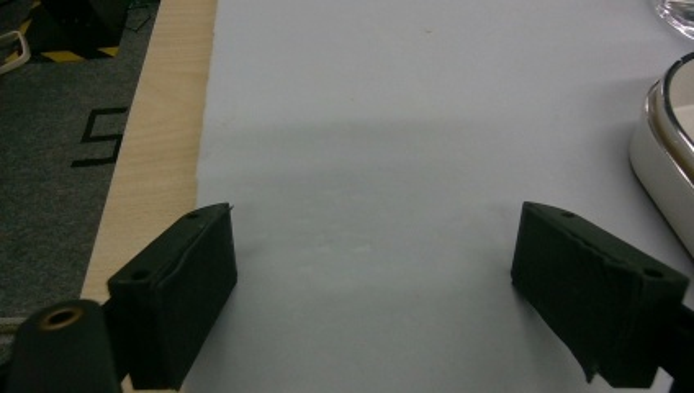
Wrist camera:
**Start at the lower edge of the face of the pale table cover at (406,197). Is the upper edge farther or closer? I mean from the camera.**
Farther

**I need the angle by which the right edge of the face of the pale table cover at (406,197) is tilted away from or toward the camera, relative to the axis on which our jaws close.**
1 deg toward the camera

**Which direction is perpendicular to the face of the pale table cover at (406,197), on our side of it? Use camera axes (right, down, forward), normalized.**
x=-0.02, y=-0.49, z=-0.87

